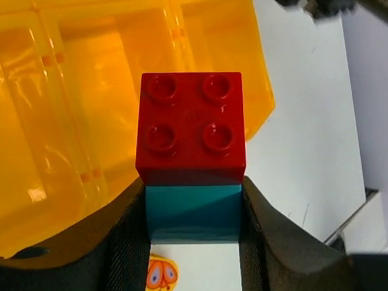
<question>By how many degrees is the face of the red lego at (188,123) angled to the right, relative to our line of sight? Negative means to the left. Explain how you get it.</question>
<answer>Normal (right, down, forward): (-0.03, -0.33, -0.94)
Result: -3</answer>
